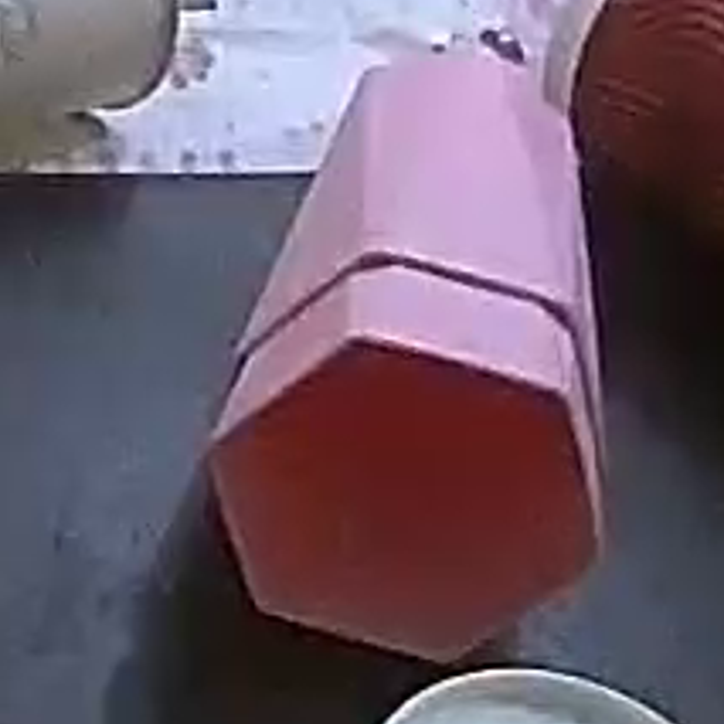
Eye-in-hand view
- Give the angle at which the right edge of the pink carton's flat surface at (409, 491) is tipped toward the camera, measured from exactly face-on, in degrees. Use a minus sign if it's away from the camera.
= 5
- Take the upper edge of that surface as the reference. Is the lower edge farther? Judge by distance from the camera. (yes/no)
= yes
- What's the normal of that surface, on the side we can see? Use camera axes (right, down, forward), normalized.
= x=-0.09, y=0.54, z=-0.84
